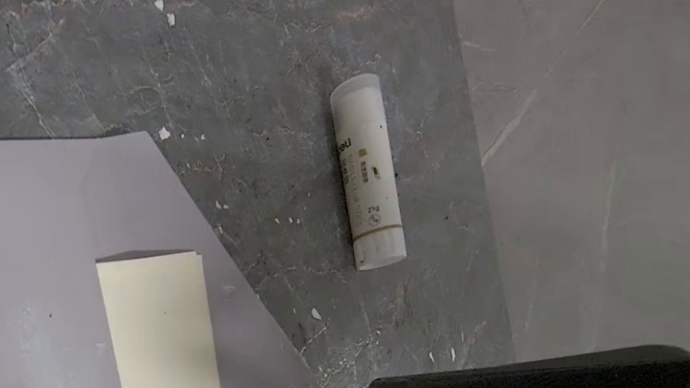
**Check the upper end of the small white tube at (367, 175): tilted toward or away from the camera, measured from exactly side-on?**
away from the camera

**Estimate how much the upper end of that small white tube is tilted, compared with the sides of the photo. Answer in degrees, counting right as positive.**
-8

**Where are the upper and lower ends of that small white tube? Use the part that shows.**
(353, 77) and (380, 267)

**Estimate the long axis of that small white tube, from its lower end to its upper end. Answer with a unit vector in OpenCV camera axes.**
x=-0.21, y=-0.94, z=0.27

